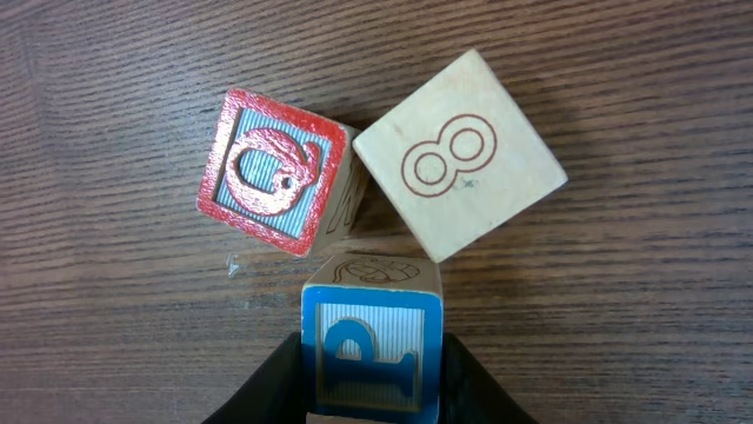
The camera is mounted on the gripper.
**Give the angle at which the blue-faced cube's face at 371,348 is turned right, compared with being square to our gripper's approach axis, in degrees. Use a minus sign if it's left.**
-9

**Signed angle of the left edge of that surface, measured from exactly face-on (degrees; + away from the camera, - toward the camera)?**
10

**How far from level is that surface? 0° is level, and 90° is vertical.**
5 degrees

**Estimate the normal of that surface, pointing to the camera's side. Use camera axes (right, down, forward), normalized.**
[-0.15, 0.06, -0.99]

